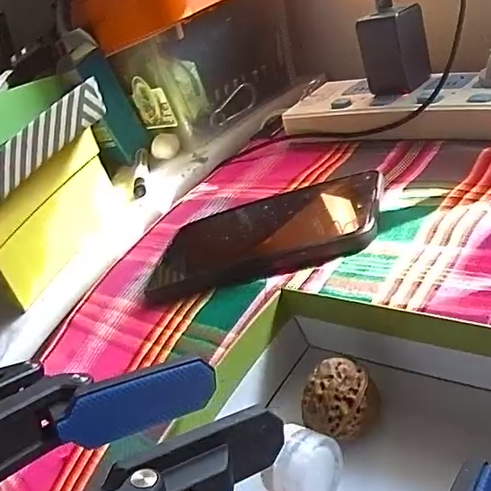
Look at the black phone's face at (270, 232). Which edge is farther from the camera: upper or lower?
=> upper
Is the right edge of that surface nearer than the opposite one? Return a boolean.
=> true
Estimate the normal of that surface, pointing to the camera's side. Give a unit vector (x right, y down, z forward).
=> (-0.43, -0.78, -0.46)
